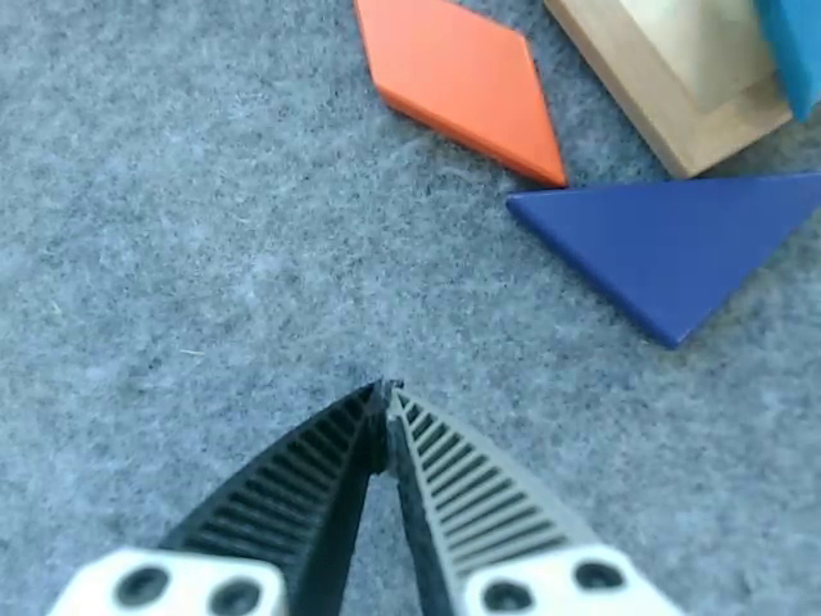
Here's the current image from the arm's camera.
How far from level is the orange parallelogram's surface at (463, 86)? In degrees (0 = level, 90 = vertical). 1 deg.
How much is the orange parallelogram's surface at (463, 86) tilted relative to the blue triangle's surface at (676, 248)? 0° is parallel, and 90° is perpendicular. 1 deg.
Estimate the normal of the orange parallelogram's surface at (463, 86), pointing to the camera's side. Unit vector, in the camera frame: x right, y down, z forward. [-0.18, -0.06, -0.98]
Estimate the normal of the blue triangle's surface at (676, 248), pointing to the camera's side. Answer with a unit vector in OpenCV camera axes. [-0.18, -0.07, -0.98]
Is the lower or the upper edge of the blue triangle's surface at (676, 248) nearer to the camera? The lower edge.
